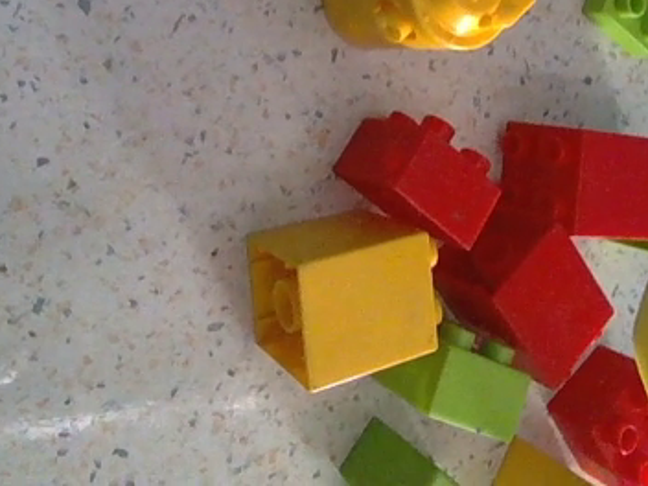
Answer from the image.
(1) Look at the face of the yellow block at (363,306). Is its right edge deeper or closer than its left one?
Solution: Deeper.
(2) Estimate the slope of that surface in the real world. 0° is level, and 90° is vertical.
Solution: 2°.
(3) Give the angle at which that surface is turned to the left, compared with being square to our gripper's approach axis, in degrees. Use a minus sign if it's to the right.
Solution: -28
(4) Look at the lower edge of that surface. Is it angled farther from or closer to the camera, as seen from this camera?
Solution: Farther.
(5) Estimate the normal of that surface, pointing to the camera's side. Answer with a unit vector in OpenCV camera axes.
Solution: x=0.47, y=0.19, z=-0.86
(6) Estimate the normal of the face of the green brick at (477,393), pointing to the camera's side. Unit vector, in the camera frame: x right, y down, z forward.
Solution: x=0.48, y=0.19, z=-0.86
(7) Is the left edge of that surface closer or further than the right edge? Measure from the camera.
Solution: Closer.
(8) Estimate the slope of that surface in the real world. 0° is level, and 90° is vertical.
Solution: 2°.
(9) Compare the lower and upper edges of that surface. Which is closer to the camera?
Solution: Upper.
